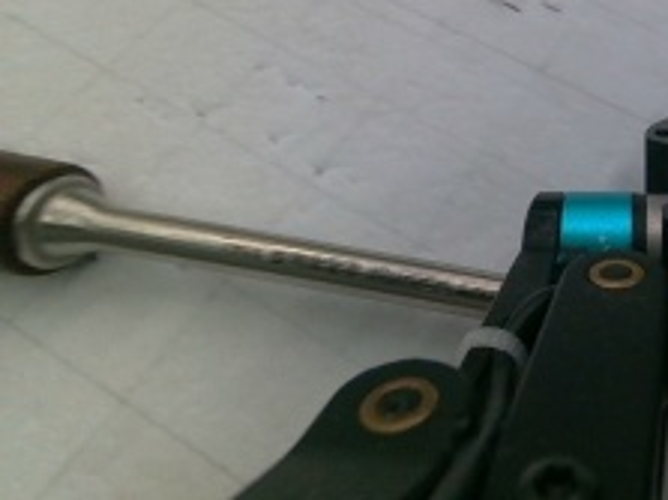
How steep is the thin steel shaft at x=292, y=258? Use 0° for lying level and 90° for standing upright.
0°

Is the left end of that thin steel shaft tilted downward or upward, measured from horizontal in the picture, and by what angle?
10° upward

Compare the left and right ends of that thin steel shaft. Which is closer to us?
the right end

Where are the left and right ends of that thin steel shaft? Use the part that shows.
x=21, y=212 and x=497, y=293

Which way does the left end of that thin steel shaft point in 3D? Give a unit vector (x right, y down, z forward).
[-0.89, -0.19, 0.40]

